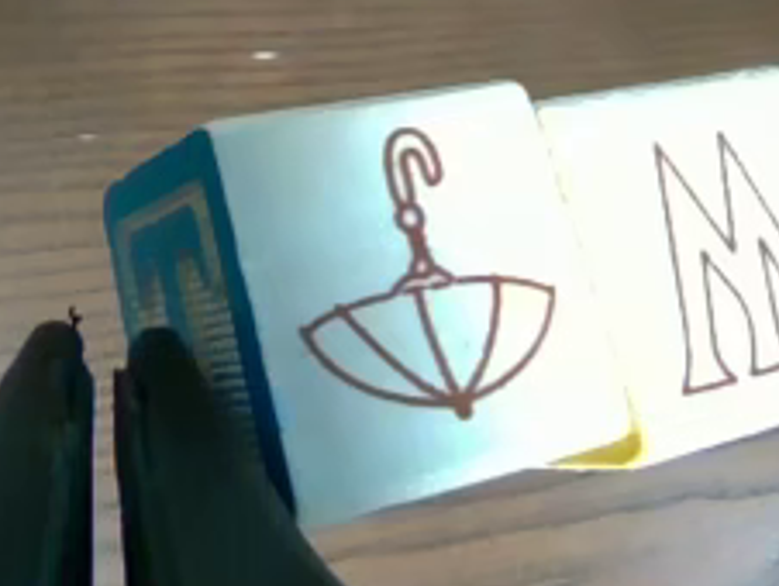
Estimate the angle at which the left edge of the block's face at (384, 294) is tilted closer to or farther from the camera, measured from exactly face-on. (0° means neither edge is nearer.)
28 deg closer
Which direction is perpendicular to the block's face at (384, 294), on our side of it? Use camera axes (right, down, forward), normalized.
x=0.47, y=-0.16, z=-0.87
